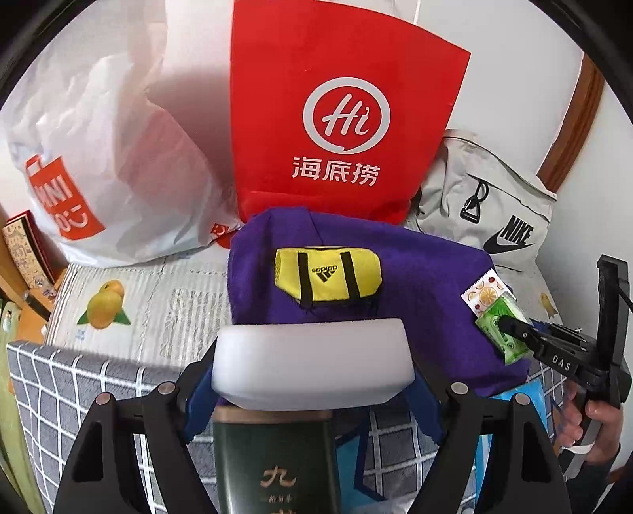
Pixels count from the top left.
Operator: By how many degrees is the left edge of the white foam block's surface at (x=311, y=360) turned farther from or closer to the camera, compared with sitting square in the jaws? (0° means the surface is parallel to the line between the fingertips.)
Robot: 0 deg.
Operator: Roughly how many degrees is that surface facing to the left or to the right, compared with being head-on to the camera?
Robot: Right by 1 deg.
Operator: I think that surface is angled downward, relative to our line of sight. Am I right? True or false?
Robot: False.
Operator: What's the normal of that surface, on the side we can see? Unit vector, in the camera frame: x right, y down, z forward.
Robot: (0.04, -0.63, -0.78)
